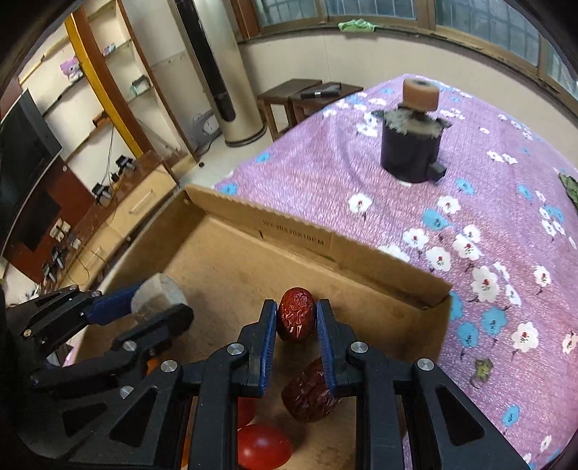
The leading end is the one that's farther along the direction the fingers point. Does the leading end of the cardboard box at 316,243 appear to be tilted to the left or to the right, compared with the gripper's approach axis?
to the left
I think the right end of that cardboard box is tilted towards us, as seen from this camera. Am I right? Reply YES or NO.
YES
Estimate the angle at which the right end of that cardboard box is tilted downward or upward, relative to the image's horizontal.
23° downward
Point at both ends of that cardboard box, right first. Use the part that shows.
446,299 and 184,190
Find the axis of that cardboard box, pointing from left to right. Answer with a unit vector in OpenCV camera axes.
x=0.85, y=0.35, z=-0.38
